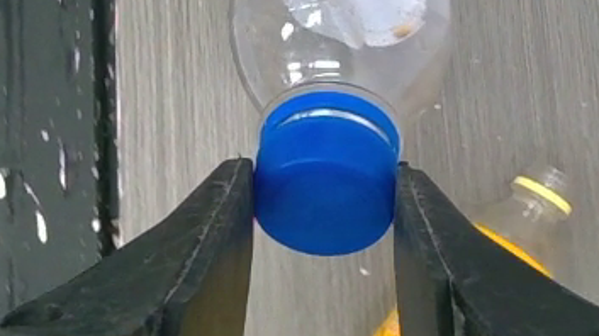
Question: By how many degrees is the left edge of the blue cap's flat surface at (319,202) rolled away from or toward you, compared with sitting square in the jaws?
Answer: 0 deg

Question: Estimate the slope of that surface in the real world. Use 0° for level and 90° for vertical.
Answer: 36 deg

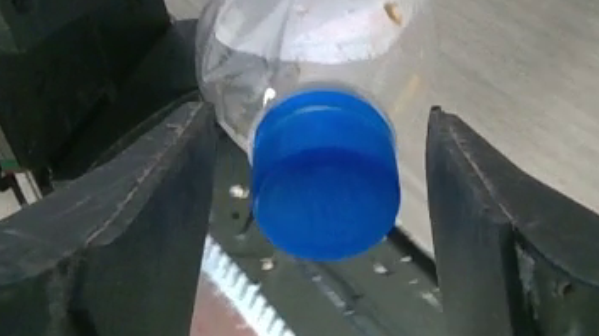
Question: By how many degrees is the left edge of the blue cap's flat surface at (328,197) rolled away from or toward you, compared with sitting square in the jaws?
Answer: 5 deg away

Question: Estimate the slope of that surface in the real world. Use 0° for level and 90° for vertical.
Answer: 43 deg

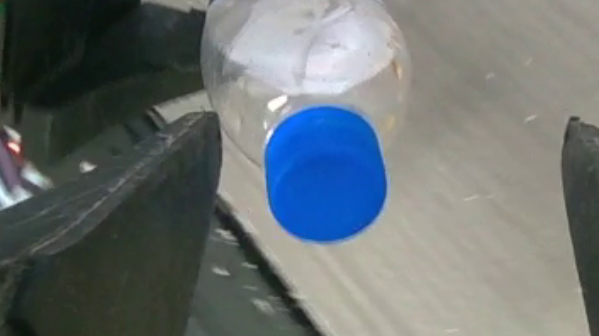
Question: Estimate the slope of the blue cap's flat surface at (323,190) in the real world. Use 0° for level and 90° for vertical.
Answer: 41 deg

